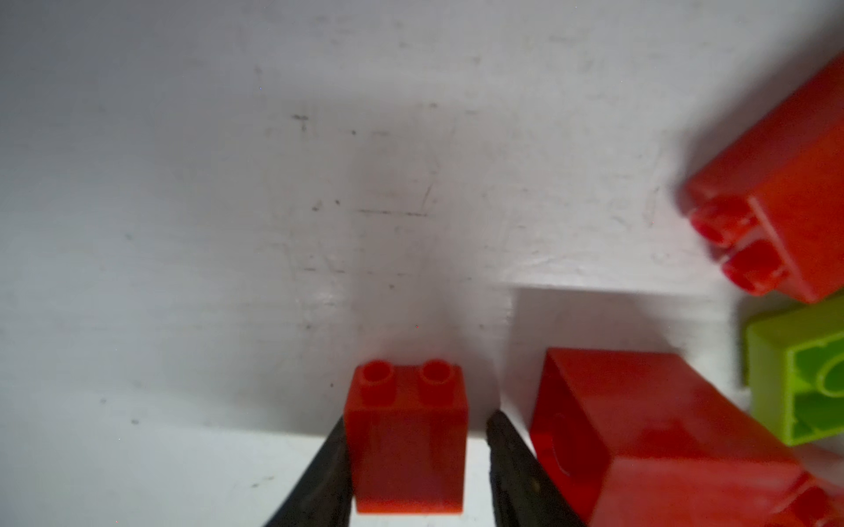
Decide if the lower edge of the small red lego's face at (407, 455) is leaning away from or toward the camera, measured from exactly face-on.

away from the camera

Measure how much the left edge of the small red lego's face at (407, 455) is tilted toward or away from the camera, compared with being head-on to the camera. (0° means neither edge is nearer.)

3° away from the camera

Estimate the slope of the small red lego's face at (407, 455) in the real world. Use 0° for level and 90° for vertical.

3°

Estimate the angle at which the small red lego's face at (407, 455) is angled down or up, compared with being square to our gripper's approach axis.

9° up

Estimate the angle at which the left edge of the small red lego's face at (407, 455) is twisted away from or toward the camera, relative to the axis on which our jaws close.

1° away from the camera

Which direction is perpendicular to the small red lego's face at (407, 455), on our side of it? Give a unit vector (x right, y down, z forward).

[0.00, 0.33, -0.94]

